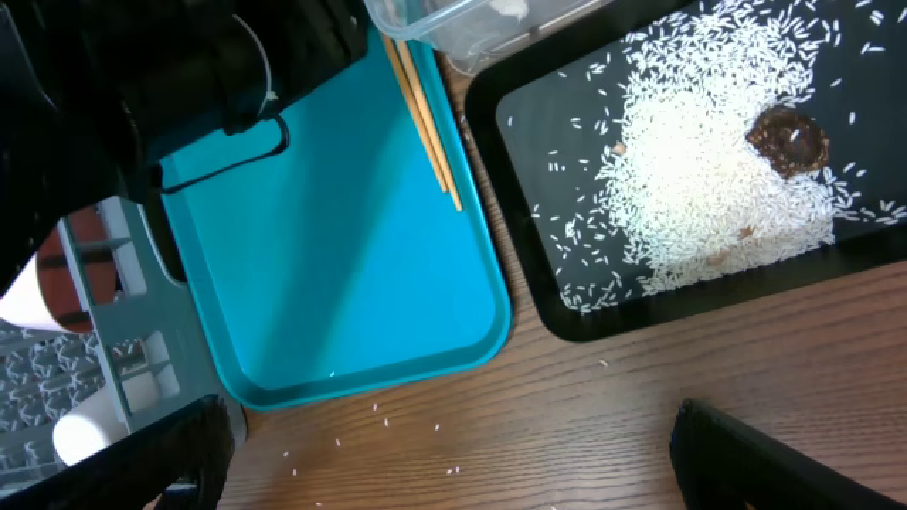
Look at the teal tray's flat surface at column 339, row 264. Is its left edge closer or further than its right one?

further

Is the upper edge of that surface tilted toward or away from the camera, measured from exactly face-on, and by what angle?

10° toward

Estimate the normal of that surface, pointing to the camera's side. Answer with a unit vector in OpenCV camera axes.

x=-0.34, y=0.13, z=-0.93

